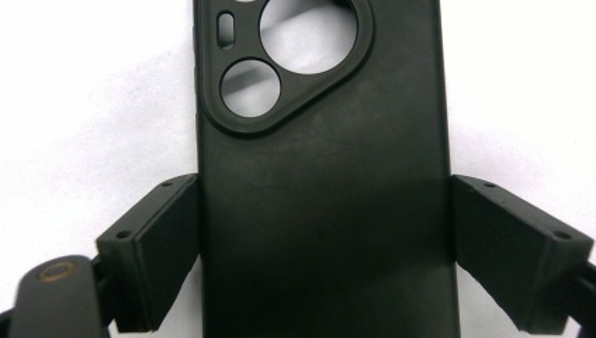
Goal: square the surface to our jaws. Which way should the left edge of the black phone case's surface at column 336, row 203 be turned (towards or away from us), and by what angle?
0 deg

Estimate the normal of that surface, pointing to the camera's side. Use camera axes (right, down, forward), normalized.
x=0.01, y=-0.03, z=-1.00

